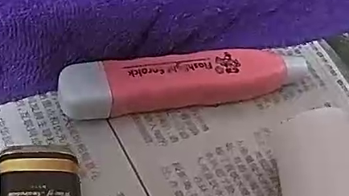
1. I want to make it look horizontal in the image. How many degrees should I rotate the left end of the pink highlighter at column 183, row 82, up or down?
Turn it 8° up.
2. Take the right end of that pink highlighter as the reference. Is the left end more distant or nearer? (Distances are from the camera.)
Nearer.
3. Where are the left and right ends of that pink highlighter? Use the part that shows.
column 58, row 100 and column 308, row 66
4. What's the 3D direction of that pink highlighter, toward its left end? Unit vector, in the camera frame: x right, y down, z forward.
[-0.91, 0.13, -0.39]
